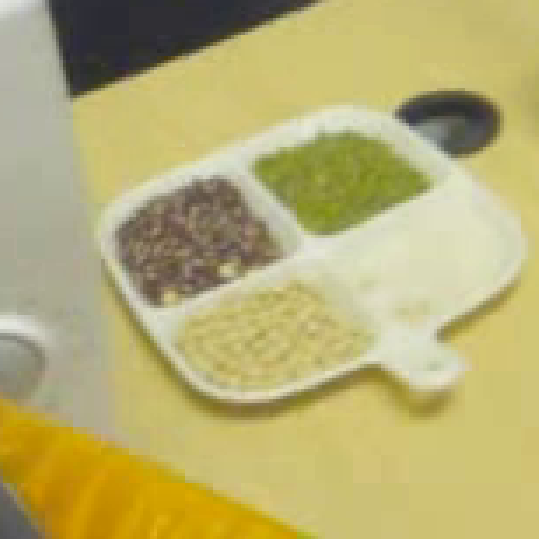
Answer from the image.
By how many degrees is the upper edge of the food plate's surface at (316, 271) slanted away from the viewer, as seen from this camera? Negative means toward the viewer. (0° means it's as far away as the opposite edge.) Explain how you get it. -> Normal (right, down, forward): (-0.06, -0.70, -0.71)
Result: 45
